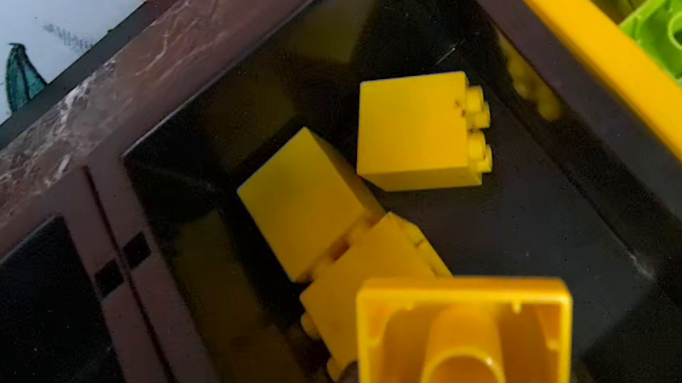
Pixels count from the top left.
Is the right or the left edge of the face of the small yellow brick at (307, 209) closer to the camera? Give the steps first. Normal (right, down, forward): (-0.38, -0.22, -0.90)
Result: the right edge
